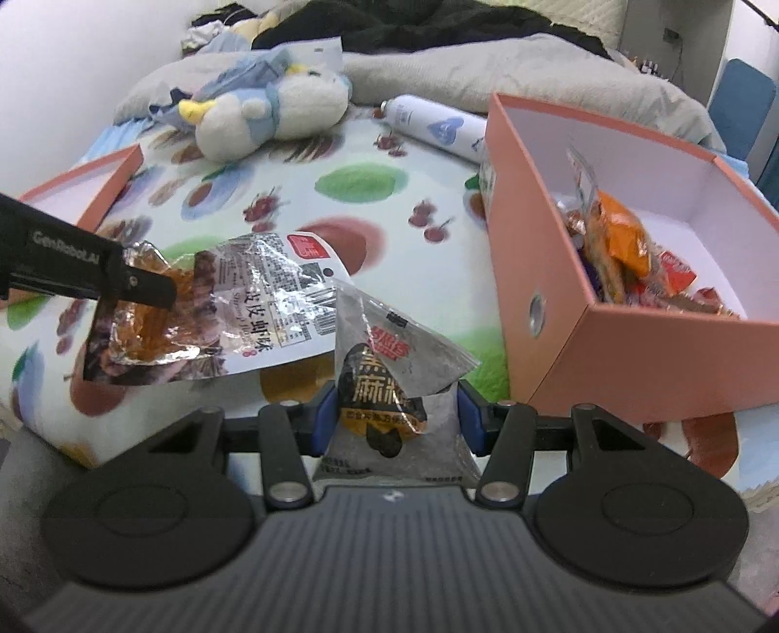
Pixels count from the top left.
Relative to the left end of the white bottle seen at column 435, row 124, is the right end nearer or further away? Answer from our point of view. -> nearer
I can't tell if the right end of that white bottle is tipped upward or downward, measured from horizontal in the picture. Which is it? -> down
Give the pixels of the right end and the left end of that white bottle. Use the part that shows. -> column 487, row 147 and column 381, row 105
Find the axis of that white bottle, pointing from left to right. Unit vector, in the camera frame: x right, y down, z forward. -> [0.71, 0.57, -0.41]
